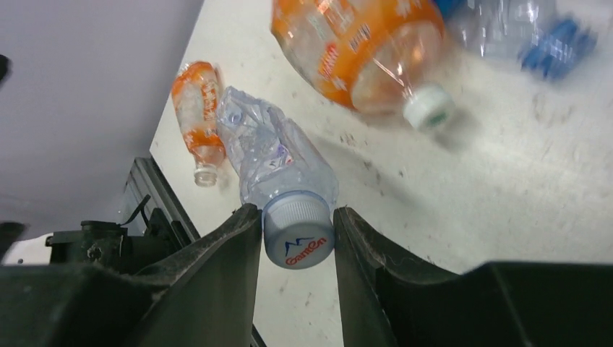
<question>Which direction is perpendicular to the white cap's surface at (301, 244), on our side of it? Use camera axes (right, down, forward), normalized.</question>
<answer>x=0.12, y=0.48, z=-0.87</answer>
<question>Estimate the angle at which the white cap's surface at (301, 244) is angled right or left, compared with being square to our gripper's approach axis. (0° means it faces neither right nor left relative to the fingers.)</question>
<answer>right by 7 degrees</answer>
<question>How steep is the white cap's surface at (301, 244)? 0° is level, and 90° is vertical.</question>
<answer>63 degrees</answer>
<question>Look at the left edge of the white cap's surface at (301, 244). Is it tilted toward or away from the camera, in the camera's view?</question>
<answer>toward the camera</answer>
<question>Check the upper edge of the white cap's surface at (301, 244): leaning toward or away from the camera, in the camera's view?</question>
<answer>toward the camera</answer>
